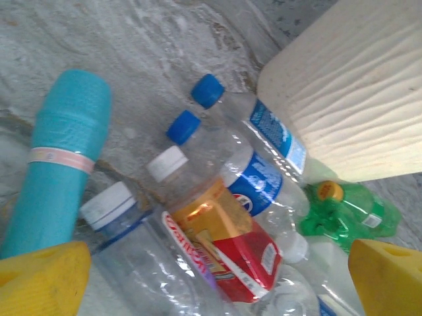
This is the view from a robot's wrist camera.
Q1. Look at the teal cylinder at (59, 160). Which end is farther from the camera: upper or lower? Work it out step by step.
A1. Ends: upper (85, 70); lower (31, 259)
Axis, lower to upper (right, down, forward): x=0.11, y=-0.95, z=0.28
Result: the upper end

